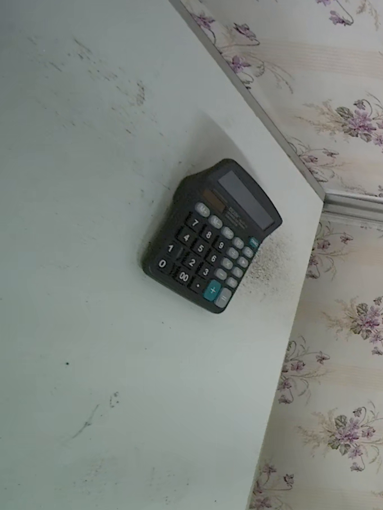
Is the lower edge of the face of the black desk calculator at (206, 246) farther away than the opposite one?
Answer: Yes.
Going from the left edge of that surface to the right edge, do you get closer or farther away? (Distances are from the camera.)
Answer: Farther away.
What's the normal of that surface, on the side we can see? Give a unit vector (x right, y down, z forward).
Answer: x=0.72, y=0.21, z=-0.67
